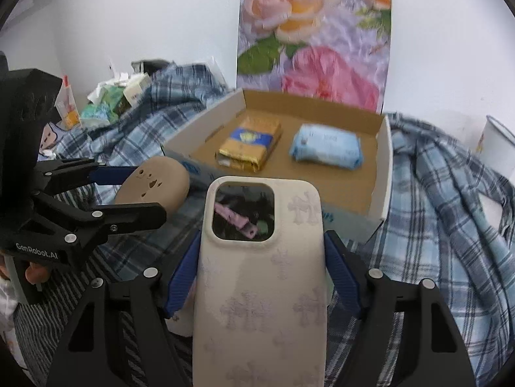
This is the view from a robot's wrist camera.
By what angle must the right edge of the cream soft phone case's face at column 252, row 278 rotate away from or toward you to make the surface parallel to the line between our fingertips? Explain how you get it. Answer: Normal (right, down, forward): (-0.02, -0.50, -0.87)
Line between the fingertips: (1.00, 0.00, -0.01)
Result: Turn it 1° away from me.
